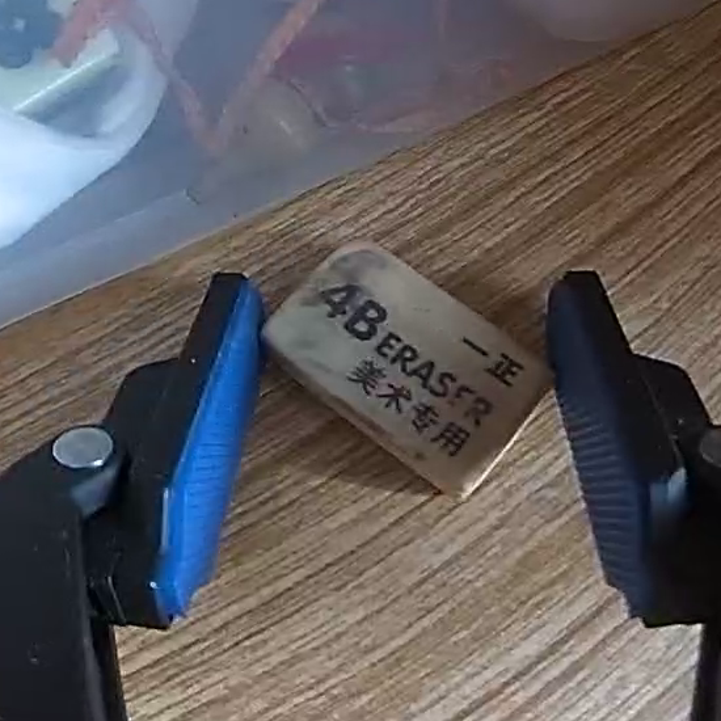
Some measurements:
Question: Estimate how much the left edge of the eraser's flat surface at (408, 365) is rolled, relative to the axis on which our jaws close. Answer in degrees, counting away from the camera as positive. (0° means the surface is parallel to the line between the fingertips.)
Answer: 0

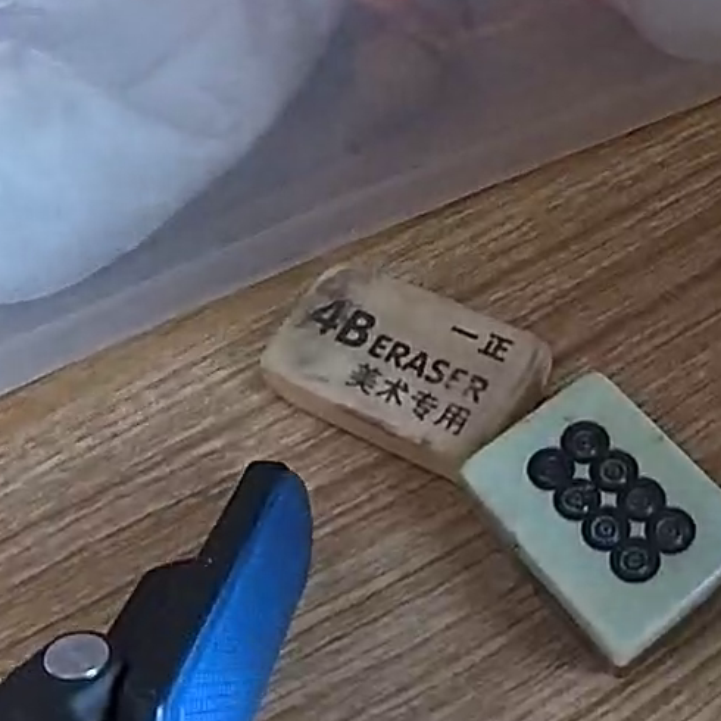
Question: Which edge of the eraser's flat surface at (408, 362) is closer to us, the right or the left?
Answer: The right edge.

